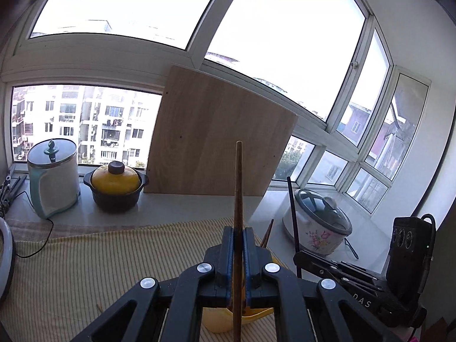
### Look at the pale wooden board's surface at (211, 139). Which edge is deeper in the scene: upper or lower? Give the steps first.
Normal (right, down, forward): [0.46, 0.45, -0.76]
Result: lower

